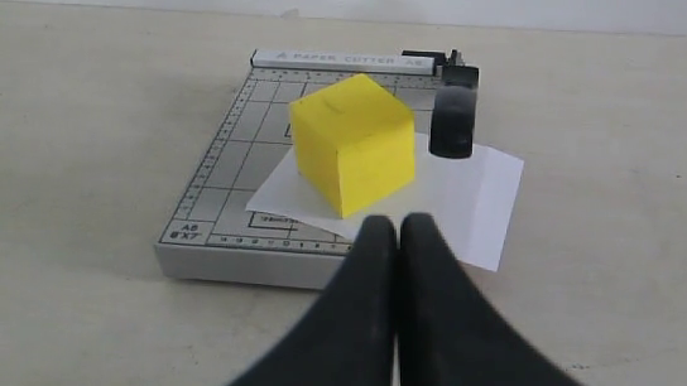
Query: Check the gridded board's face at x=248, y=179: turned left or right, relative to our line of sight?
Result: Left.
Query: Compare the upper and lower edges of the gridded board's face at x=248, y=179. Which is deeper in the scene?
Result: The upper edge.
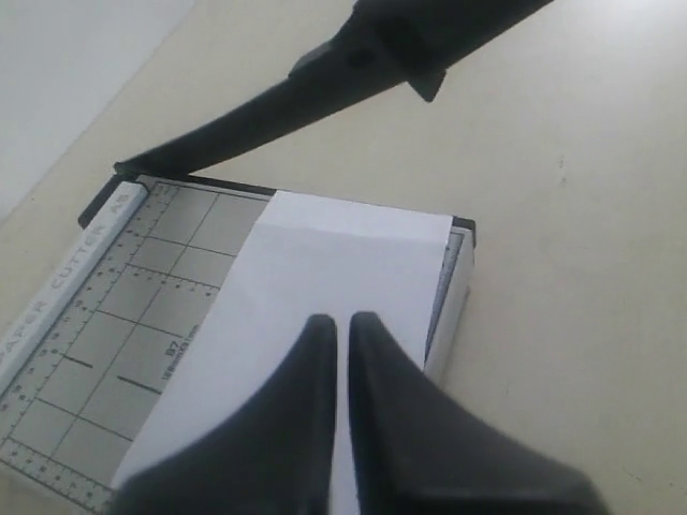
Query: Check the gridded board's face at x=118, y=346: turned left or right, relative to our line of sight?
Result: Left.
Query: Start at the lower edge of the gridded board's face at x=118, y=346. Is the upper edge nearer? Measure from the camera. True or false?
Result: False.
